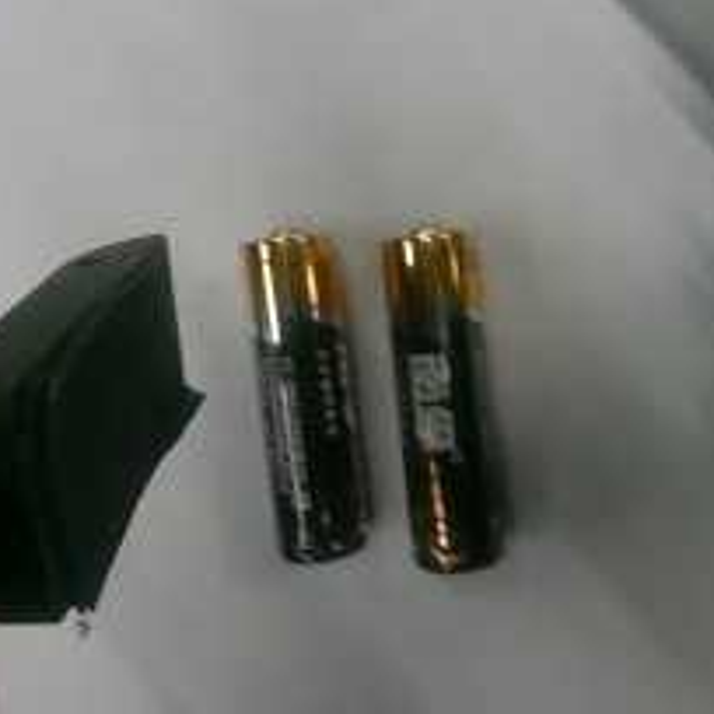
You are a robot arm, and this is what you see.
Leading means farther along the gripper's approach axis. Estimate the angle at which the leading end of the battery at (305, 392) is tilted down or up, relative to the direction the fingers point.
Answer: Up by 72 degrees.
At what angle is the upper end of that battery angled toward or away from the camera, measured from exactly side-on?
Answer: Toward by 7 degrees.
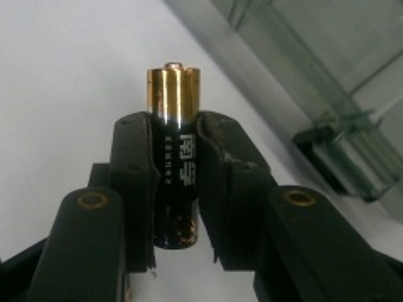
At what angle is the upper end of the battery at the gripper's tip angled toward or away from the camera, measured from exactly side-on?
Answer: Toward by 11 degrees.
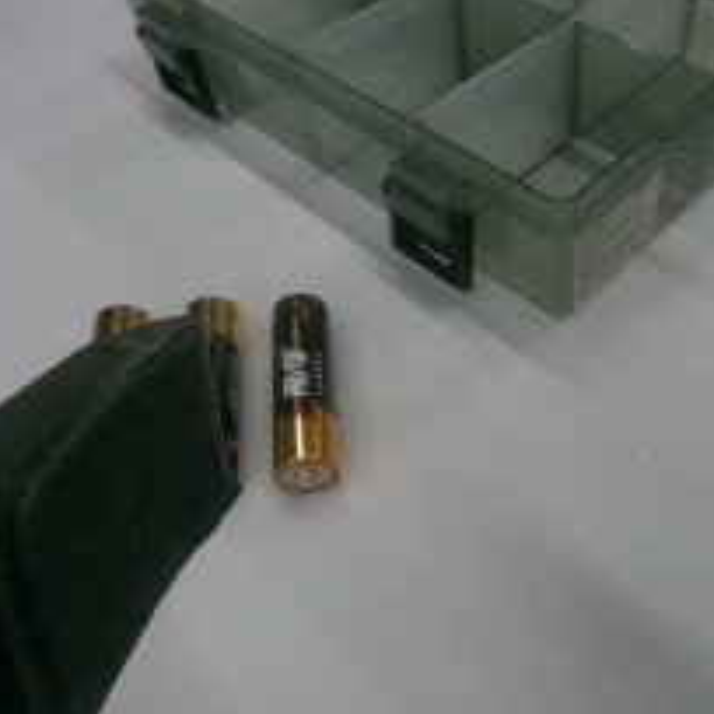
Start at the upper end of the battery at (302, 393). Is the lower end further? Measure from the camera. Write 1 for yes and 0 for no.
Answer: 0
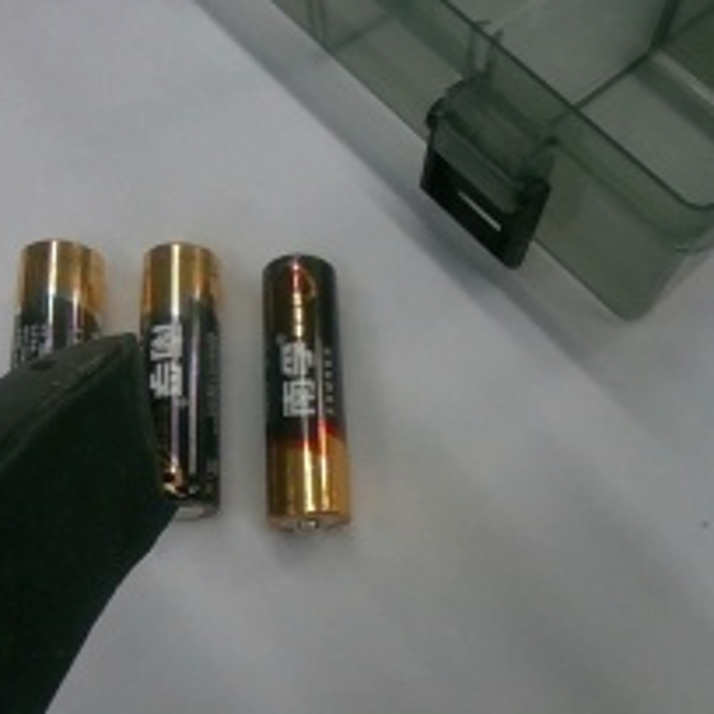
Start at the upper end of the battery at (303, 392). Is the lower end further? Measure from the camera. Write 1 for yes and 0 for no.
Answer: 0
